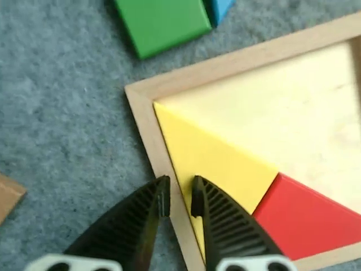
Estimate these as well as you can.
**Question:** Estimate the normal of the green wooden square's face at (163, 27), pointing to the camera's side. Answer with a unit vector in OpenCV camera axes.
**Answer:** (0.03, 0.21, -0.98)

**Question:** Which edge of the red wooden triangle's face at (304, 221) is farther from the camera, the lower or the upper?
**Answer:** lower

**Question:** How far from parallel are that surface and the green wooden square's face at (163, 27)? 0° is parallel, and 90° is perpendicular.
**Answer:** 1°

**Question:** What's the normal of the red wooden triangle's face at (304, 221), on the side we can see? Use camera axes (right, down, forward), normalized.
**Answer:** (0.01, 0.21, -0.98)

